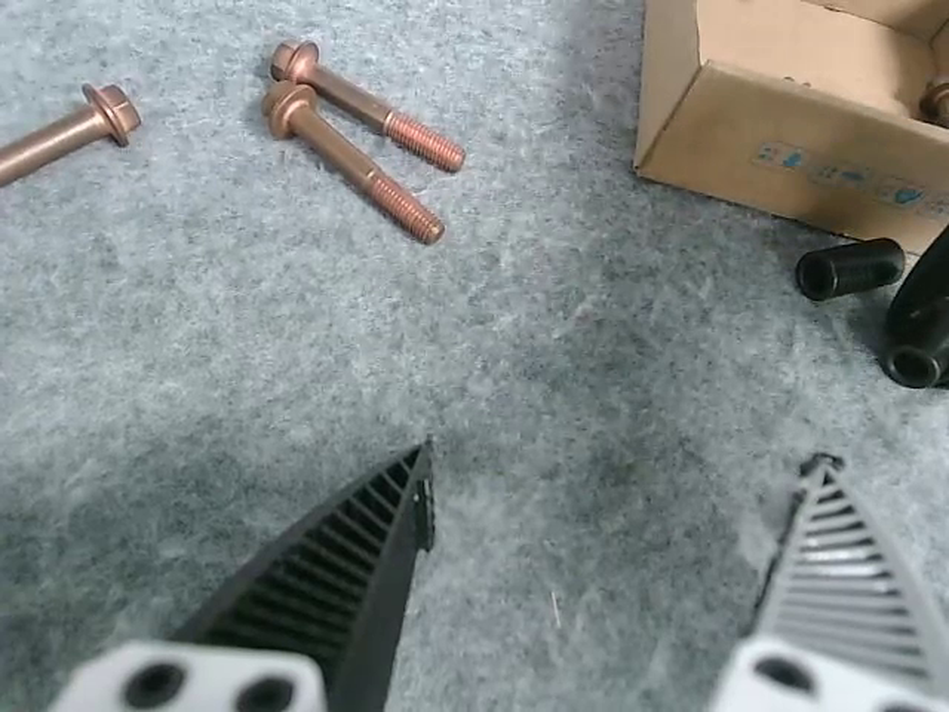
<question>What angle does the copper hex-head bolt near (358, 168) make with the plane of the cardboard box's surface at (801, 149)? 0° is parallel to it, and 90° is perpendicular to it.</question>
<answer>29 degrees</answer>
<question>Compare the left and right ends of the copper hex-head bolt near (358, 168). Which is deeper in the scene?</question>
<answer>left</answer>
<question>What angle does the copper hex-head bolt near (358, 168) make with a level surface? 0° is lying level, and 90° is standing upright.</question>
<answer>4 degrees</answer>
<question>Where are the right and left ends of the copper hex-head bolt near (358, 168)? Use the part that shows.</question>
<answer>(438, 238) and (269, 91)</answer>
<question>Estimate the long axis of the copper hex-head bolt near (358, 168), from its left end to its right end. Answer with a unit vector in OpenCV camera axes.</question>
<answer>x=0.74, y=0.66, z=-0.11</answer>
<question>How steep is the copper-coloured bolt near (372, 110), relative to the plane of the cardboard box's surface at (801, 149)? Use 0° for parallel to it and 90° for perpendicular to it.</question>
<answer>17 degrees</answer>
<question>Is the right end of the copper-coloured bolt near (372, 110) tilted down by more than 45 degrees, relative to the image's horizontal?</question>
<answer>no</answer>
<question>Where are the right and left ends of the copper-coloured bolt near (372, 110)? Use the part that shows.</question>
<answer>(461, 166) and (275, 50)</answer>
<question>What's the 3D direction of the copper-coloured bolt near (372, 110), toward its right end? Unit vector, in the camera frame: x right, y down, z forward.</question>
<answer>x=0.85, y=0.53, z=0.01</answer>
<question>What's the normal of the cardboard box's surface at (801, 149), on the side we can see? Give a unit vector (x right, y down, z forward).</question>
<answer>x=-0.18, y=0.86, z=-0.47</answer>
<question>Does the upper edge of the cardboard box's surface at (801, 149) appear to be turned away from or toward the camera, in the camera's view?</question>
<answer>toward</answer>
